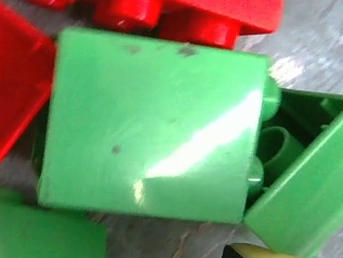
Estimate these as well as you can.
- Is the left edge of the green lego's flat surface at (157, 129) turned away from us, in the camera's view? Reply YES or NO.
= NO
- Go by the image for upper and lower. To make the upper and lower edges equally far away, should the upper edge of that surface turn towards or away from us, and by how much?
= Turn it 7° away from us.
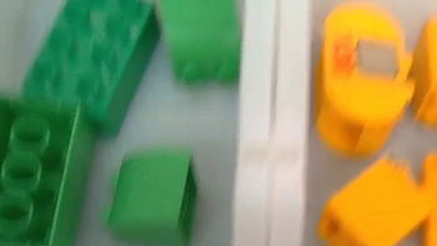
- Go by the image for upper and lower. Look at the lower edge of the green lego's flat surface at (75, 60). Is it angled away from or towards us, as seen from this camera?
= Towards.
